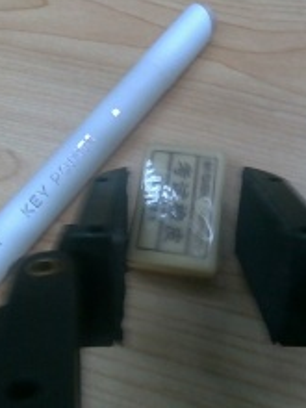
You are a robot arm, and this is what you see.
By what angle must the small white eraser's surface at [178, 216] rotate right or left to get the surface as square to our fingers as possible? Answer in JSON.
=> {"turn": "right", "degrees": 5}
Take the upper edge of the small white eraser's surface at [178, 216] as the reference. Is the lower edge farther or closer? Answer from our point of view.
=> closer
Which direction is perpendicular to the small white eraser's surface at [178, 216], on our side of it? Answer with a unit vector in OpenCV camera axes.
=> (-0.03, -0.30, -0.95)
